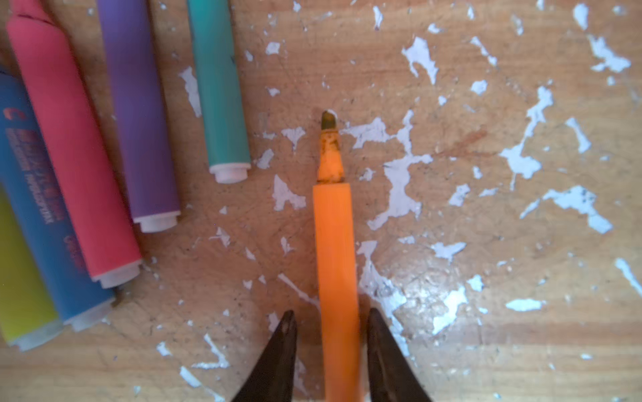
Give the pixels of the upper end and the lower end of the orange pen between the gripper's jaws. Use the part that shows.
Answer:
(x=326, y=111) and (x=348, y=401)
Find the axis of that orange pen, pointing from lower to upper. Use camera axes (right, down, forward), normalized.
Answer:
(-0.08, -1.00, -0.03)
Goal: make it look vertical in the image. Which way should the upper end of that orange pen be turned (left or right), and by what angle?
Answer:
Turn it 4° right.
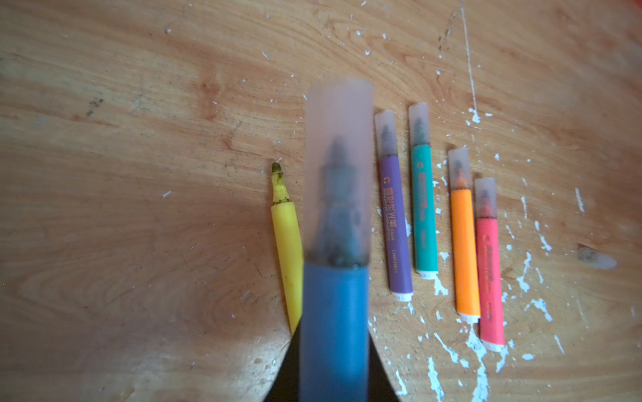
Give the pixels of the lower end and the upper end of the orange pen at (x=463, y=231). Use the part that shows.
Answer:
(x=469, y=323) and (x=457, y=148)
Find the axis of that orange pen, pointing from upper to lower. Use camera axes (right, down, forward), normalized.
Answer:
(-0.05, 0.98, -0.18)
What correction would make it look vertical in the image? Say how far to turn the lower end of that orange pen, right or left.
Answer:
Turn it 4° left.
